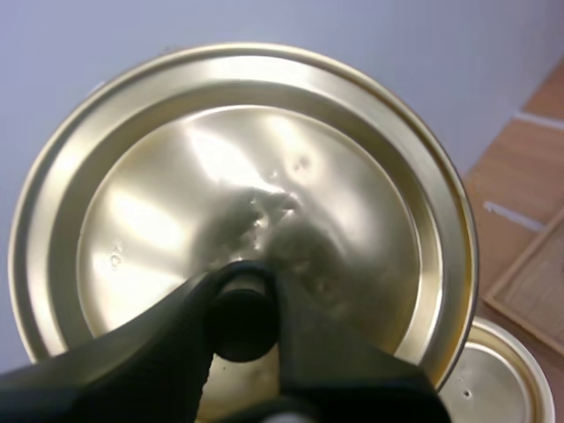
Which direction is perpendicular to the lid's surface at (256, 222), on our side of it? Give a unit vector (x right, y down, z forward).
x=0.01, y=0.05, z=-1.00
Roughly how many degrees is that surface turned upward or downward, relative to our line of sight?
down by 5 degrees
